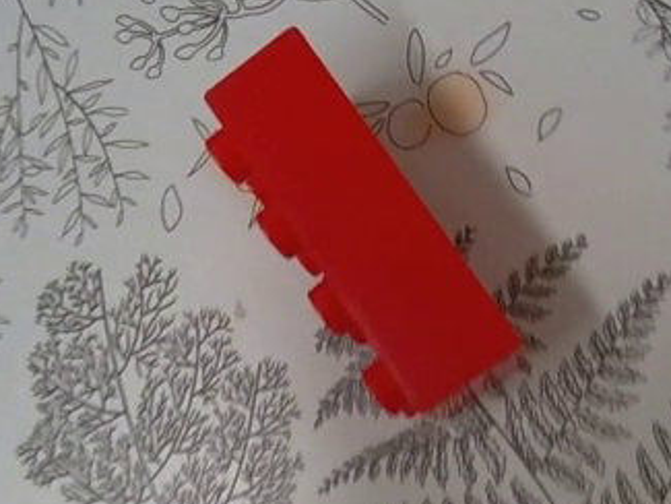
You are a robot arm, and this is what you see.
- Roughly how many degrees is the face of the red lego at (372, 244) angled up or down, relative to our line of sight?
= Up by 7°.
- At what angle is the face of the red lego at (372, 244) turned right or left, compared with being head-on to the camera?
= Left by 18°.
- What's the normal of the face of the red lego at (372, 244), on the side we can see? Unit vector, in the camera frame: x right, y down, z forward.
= x=-0.35, y=-0.11, z=-0.93
